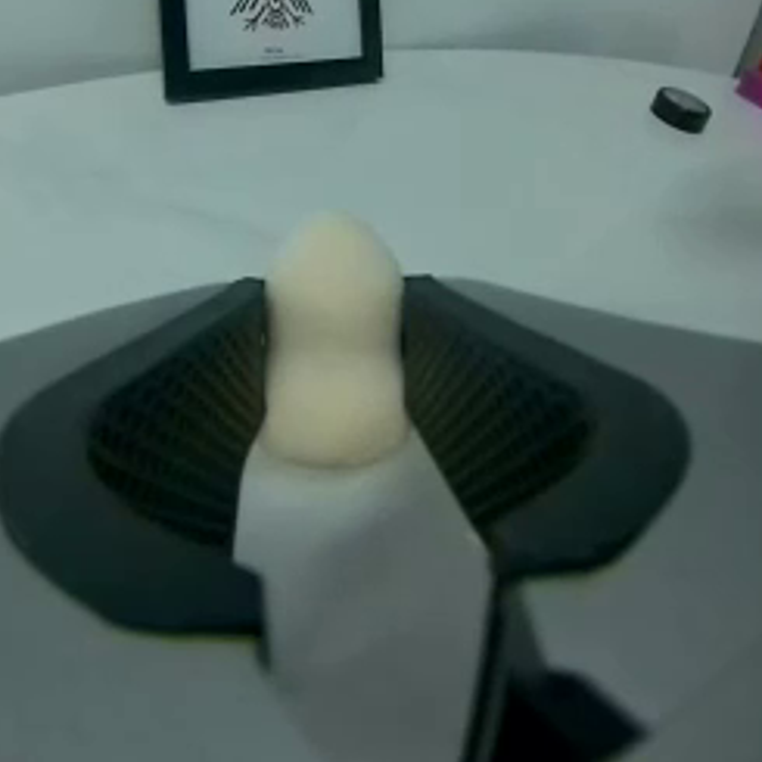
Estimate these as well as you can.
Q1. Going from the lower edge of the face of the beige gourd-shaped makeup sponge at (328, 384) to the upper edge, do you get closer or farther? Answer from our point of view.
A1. closer

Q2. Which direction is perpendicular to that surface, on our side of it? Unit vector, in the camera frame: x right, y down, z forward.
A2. (-0.03, 0.49, -0.87)

